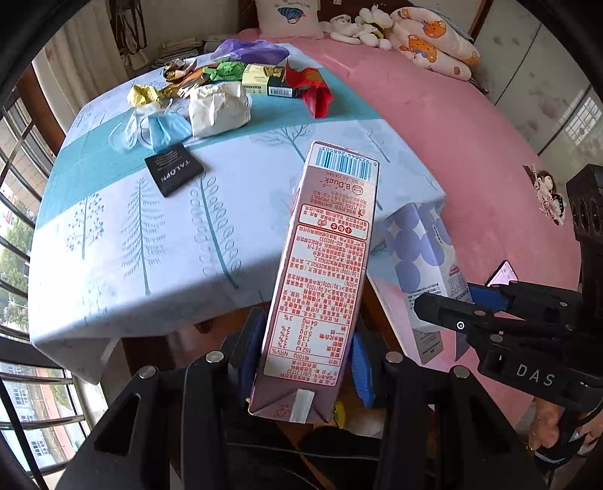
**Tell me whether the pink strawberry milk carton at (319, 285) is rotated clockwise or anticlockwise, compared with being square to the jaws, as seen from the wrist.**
Clockwise.

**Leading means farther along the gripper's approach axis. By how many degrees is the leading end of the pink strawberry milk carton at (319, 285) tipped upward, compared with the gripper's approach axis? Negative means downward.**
64

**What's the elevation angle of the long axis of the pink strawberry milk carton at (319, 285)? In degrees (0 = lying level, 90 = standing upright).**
12 deg.

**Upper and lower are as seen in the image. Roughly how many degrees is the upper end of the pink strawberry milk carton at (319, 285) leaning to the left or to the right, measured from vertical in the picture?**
To the right by 10 deg.

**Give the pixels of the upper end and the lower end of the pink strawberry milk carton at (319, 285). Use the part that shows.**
(342, 144) and (291, 424)

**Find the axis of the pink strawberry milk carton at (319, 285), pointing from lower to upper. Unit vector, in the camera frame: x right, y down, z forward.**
[0.19, -0.95, 0.23]

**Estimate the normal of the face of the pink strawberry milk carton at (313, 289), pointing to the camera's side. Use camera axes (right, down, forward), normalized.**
[0.12, -0.21, -0.97]

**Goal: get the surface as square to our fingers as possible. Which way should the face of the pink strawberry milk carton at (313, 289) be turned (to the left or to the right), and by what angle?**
Turn it to the left by 7 deg.

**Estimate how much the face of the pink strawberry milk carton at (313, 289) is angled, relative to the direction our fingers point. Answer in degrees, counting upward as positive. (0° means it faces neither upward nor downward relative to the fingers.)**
25

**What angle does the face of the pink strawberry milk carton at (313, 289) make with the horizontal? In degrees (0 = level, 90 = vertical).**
13 deg.

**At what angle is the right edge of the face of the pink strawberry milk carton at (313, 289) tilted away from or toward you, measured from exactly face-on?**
Away from me by 10 deg.

